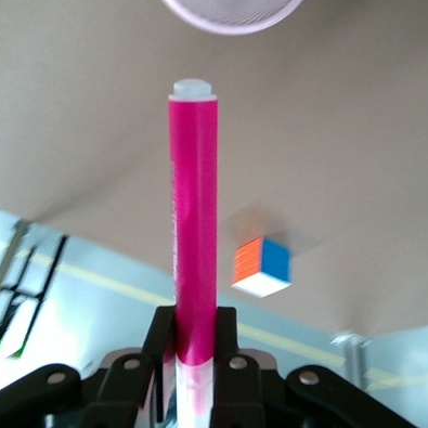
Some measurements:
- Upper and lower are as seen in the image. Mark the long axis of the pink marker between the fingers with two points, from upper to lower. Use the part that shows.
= <194, 79> and <195, 427>
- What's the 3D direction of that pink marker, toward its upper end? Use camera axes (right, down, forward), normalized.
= x=0.02, y=-0.86, z=-0.52
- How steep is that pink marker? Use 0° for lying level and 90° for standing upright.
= 27 deg
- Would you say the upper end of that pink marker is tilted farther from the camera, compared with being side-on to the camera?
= no
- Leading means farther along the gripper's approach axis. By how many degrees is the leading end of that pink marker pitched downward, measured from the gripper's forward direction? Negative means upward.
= 69
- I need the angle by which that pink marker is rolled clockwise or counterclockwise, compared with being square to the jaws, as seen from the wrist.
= 3 deg CW
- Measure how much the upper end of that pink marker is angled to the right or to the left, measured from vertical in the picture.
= 0 deg
